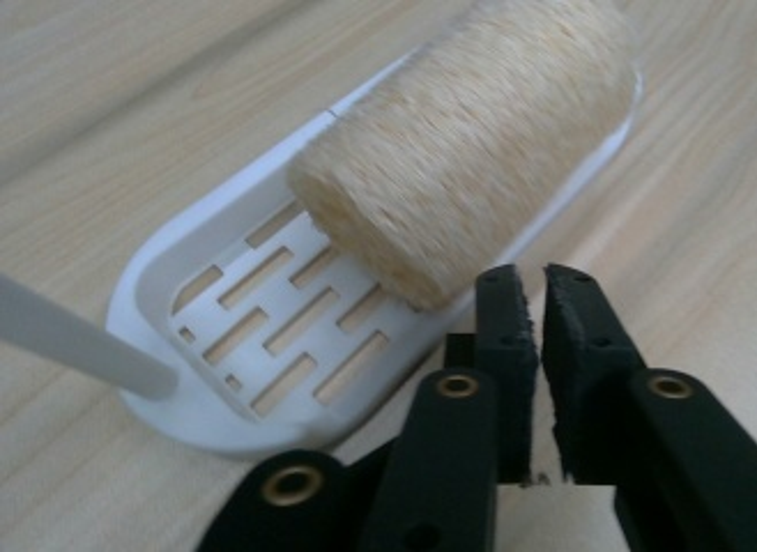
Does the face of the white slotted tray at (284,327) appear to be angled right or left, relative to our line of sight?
Left.

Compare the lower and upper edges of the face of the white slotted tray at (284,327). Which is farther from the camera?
The upper edge.

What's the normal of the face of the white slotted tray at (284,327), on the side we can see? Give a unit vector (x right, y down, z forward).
x=-0.12, y=-0.43, z=-0.89

